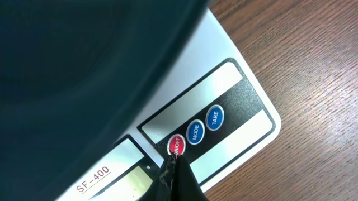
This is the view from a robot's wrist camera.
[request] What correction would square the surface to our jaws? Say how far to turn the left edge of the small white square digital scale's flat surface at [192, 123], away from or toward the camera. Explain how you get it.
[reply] Normal (right, down, forward): x=0.11, y=0.15, z=-0.98
Line between the fingertips: x=1.00, y=0.01, z=0.00
Result: Turn it 6 degrees away from the camera
